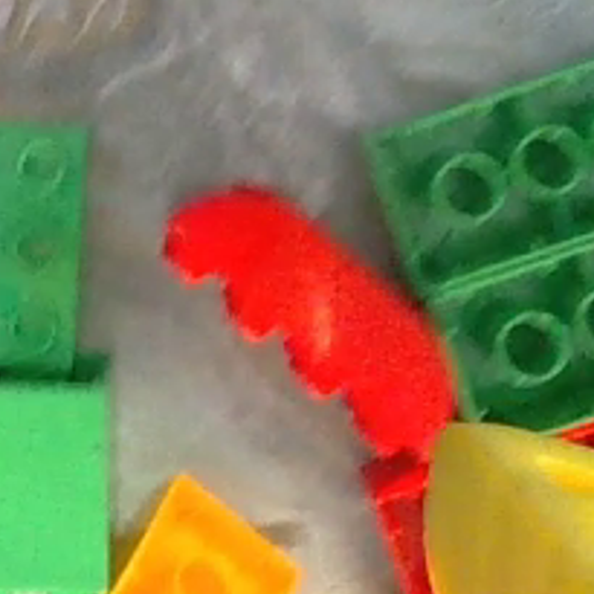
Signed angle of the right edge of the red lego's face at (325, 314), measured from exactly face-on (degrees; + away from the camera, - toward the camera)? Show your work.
Normal (right, down, forward): x=0.08, y=0.18, z=-0.98
Result: 6
